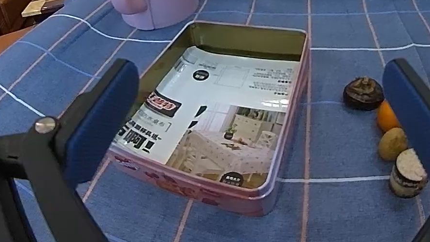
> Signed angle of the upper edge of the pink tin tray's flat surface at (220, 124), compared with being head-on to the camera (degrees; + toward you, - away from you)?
-39
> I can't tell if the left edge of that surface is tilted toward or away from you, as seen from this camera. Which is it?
Away.
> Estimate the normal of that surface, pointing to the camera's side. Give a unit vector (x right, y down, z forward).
(-0.14, -0.64, -0.76)
